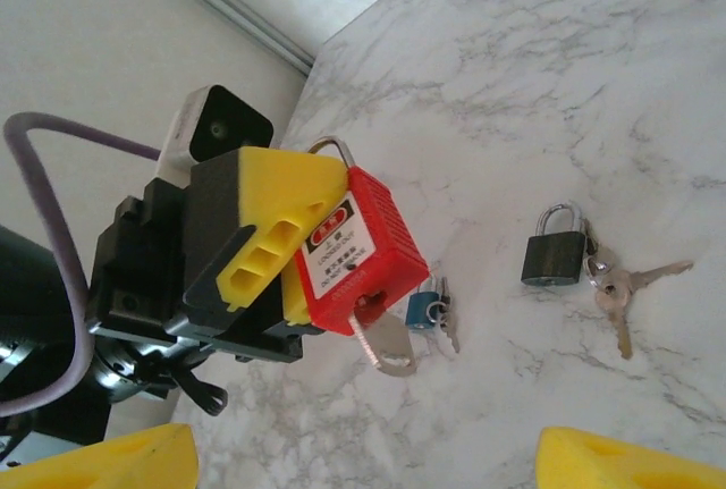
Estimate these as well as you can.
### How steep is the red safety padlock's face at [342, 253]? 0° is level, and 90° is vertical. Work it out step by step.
Normal (right, down, forward): (-0.64, -0.36, -0.68)
Up: (-0.76, -0.41, -0.51)
Result: 12°

